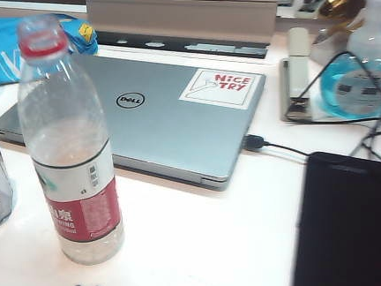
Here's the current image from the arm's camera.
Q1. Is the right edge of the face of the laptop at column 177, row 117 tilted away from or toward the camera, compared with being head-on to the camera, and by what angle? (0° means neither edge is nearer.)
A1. Toward by 4 degrees

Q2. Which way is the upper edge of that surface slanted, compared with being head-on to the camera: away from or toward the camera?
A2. Away

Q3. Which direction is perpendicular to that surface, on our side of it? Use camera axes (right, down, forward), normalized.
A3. [-0.02, -0.78, -0.63]

